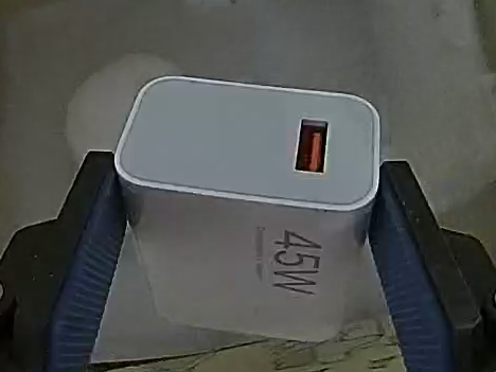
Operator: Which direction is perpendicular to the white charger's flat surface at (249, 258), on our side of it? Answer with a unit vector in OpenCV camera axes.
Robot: [-0.12, 0.78, -0.61]
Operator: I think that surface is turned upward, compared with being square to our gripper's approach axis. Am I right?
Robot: No
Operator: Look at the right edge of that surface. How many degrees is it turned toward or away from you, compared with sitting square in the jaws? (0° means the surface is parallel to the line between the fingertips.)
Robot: 8 deg toward me
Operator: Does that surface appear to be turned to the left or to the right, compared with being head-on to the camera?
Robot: To the left
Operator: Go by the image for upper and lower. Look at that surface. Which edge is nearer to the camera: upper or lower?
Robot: The upper edge
